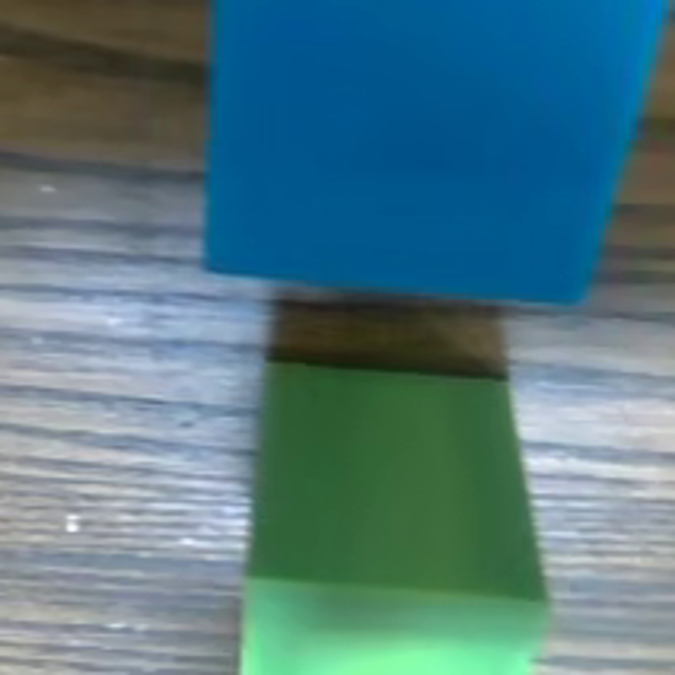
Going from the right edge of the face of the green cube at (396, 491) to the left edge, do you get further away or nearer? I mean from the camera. nearer
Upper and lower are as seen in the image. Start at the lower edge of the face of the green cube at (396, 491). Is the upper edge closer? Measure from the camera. no
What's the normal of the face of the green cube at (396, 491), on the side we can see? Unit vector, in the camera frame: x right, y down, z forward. x=0.09, y=-0.74, z=-0.67
